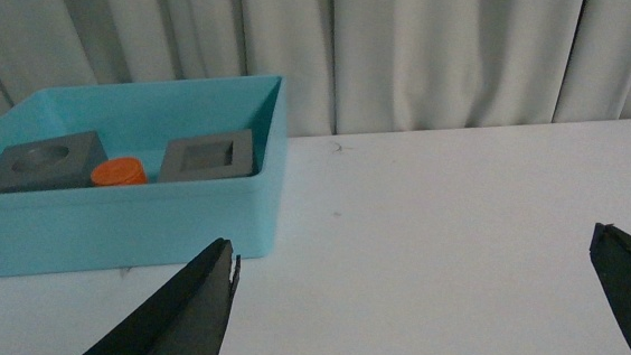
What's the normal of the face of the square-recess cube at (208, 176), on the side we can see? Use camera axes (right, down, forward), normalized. [-0.09, -0.79, -0.60]
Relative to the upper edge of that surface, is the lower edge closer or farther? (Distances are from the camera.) Closer
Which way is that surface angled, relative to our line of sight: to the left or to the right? To the left
